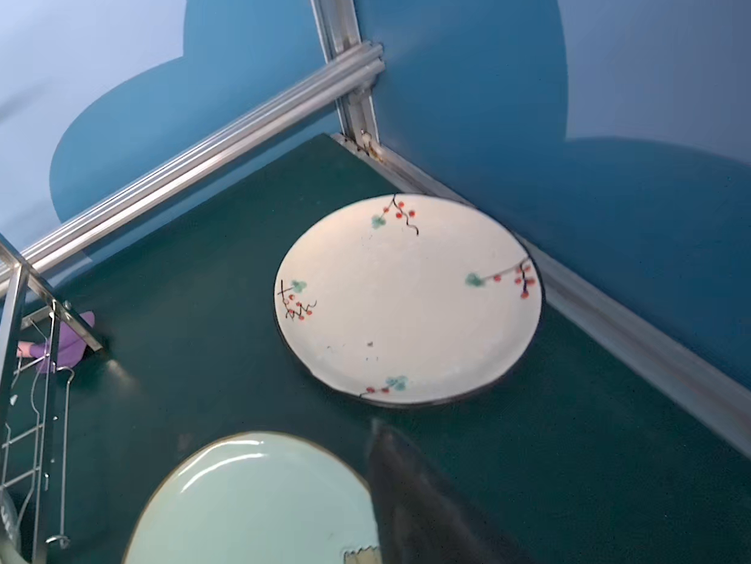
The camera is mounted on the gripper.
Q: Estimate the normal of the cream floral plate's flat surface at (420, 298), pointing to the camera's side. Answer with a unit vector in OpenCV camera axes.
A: x=-0.13, y=-0.60, z=-0.79
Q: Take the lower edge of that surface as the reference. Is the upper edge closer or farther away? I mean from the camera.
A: Farther away
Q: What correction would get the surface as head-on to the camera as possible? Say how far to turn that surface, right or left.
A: Turn it 4° right
